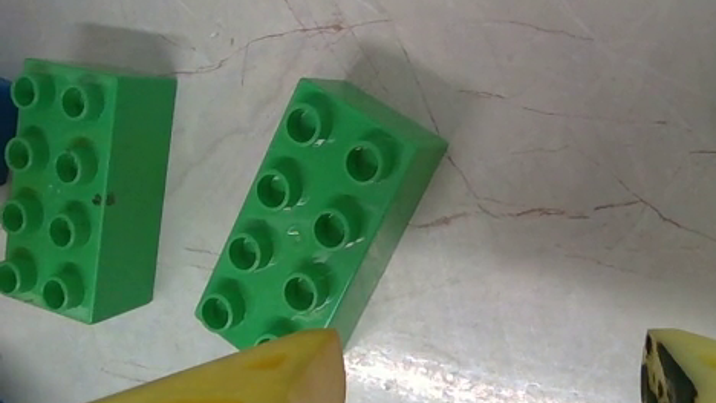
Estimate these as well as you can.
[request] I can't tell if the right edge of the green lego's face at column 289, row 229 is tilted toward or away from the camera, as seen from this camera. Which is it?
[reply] Toward the camera
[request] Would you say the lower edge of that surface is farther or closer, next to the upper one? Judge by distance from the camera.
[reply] Farther
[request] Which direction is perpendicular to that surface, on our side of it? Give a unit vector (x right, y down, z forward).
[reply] x=-0.46, y=0.15, z=-0.87
